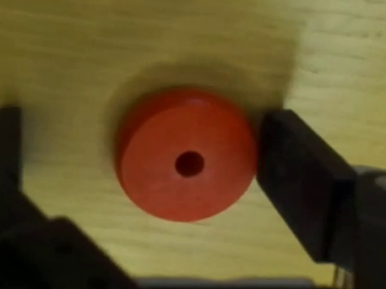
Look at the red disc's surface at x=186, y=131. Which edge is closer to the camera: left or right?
left
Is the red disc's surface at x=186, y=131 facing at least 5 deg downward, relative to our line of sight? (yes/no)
yes
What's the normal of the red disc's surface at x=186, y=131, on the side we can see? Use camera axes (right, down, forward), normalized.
(0.23, 0.47, -0.85)
